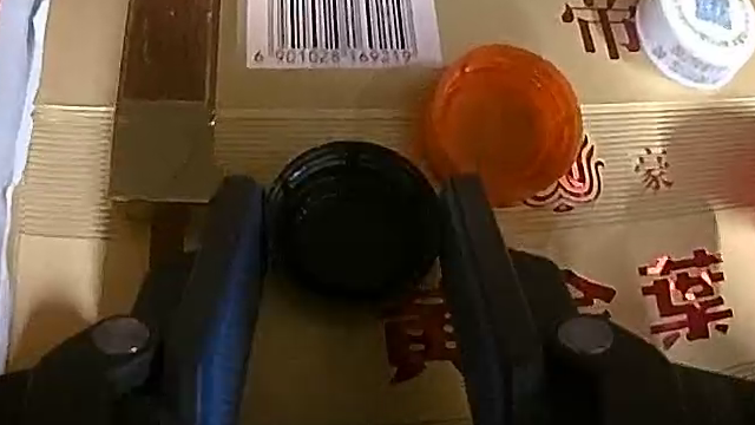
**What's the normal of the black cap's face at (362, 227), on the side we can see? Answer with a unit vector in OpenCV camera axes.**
[0.04, 0.03, -1.00]

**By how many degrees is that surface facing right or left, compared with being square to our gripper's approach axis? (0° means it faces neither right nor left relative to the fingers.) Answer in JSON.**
{"direction": "none", "degrees": 0}

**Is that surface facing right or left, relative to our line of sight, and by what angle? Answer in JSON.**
{"direction": "right", "degrees": 1}

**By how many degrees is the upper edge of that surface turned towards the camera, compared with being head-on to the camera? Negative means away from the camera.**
3

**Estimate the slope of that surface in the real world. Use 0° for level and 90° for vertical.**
25°

